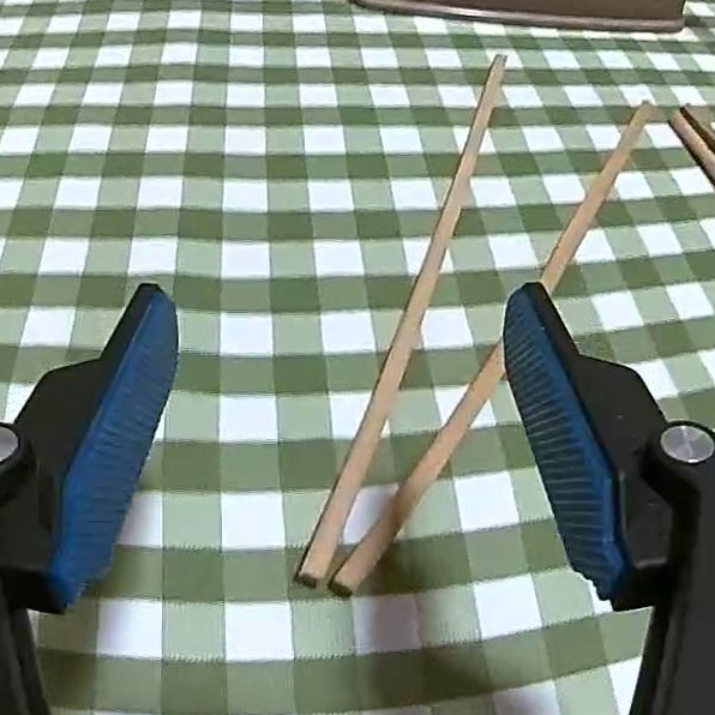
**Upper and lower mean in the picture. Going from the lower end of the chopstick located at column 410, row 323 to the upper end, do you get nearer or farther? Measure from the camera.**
farther

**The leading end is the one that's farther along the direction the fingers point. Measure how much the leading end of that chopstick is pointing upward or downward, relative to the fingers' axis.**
upward by 20°

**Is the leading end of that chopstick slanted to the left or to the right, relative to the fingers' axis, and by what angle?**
to the right by 21°

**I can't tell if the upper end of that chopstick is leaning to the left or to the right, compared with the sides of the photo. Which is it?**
to the right

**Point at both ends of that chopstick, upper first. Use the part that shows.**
column 501, row 55 and column 306, row 584

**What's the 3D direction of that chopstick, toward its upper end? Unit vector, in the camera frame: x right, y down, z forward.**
[0.31, -0.76, 0.57]

